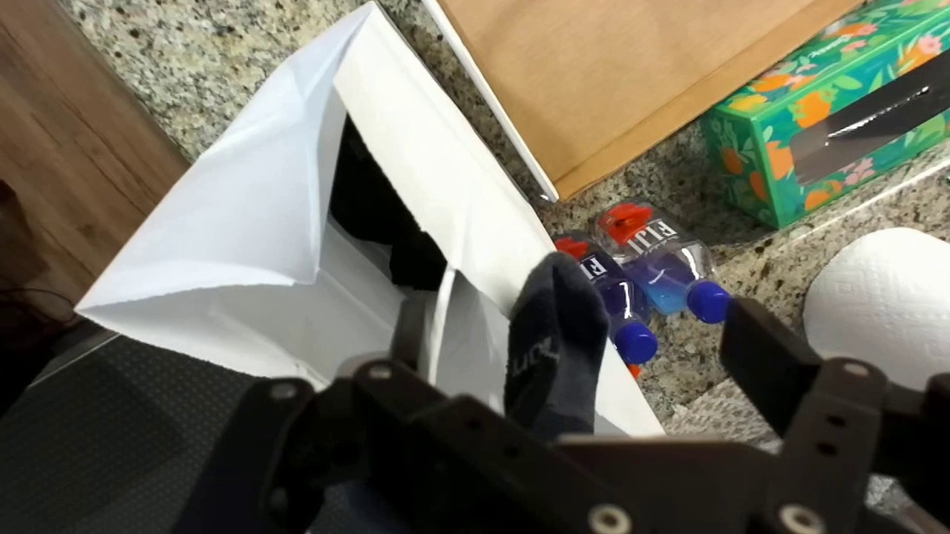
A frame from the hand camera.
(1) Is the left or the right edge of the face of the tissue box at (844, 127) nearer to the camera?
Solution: left
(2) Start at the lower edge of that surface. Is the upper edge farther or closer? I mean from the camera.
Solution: closer
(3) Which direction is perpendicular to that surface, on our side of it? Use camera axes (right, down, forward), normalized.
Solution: [0.16, 0.41, -0.90]
